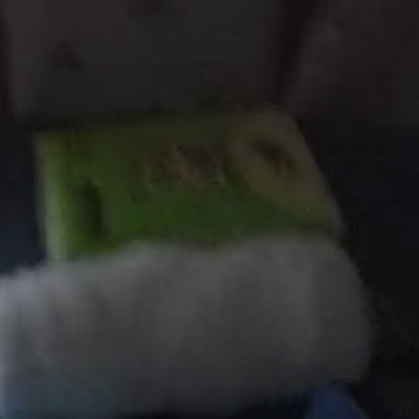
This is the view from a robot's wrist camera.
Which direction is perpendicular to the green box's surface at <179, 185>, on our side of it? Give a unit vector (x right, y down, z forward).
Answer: x=0.04, y=-0.77, z=-0.64
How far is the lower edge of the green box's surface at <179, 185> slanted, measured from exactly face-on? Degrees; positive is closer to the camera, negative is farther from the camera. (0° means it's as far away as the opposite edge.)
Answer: 52
